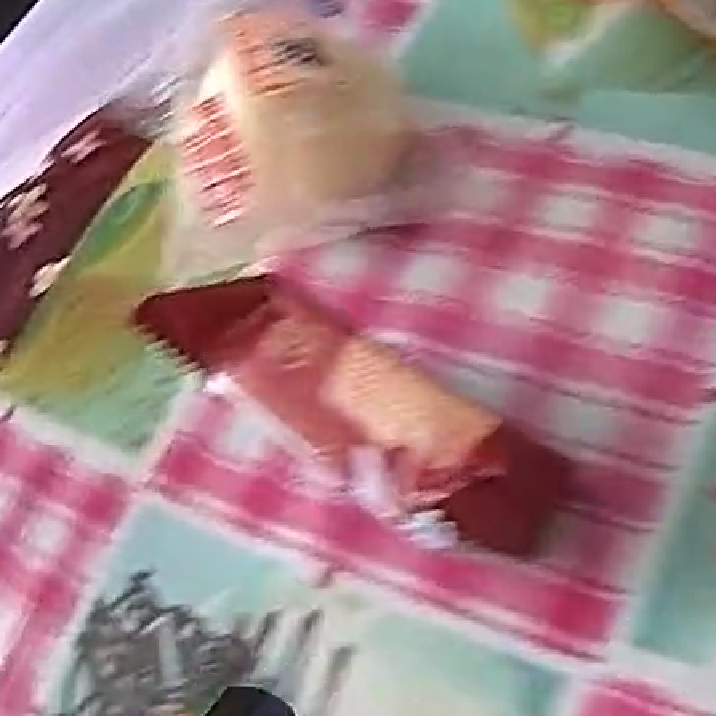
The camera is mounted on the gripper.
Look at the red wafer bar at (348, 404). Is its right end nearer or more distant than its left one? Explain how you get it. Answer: Ends: right (541, 535); left (161, 267)
Axis, left to right (right, down, forward): x=0.70, y=0.47, z=-0.53
Result: Nearer
